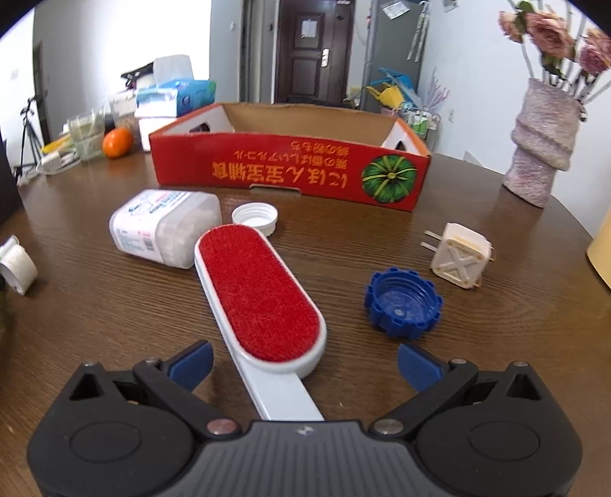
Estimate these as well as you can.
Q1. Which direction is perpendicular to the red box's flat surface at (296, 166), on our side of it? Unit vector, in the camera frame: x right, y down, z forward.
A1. x=-0.14, y=0.65, z=-0.75

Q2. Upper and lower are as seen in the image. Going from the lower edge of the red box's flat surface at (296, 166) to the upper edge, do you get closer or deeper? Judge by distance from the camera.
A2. closer

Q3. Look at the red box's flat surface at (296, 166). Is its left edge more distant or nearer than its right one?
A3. more distant

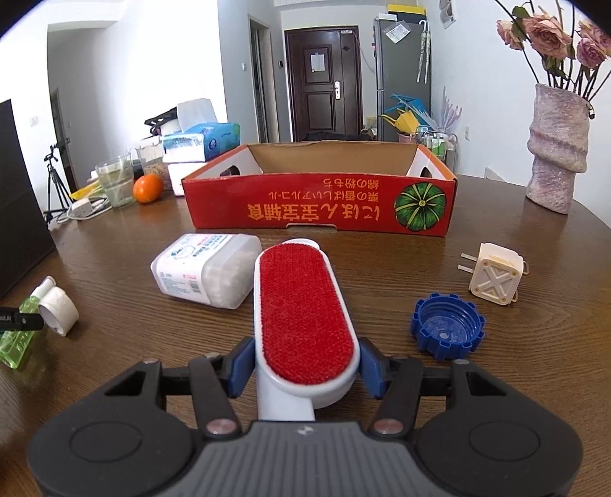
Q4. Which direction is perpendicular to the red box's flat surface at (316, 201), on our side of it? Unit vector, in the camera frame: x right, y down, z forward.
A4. x=-0.18, y=0.56, z=-0.81

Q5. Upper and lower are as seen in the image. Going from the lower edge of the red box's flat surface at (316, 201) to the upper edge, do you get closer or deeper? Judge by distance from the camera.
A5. closer

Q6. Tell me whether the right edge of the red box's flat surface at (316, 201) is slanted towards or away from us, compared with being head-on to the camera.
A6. towards

